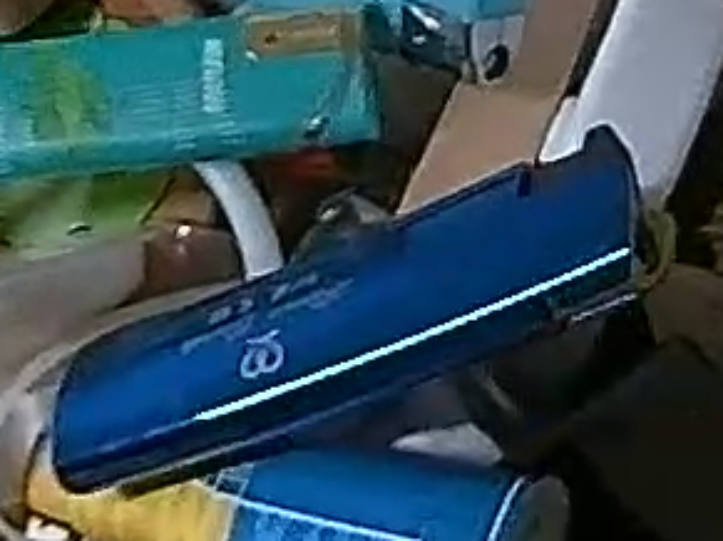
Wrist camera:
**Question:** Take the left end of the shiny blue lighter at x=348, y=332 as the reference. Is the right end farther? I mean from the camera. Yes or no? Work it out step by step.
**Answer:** Ends: right x=645, y=197; left x=43, y=448
Axis, left to right (right, down, forward): [0.82, -0.37, -0.44]
Result: no

